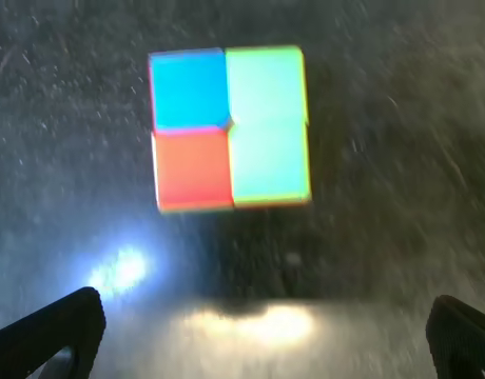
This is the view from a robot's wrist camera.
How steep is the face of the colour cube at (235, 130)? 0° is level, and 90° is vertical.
0°
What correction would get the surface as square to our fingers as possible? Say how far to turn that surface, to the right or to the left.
turn it 2° to the left
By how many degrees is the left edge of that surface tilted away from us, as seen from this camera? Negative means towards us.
4
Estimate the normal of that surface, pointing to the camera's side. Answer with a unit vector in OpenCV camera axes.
[-0.05, -0.01, -1.00]
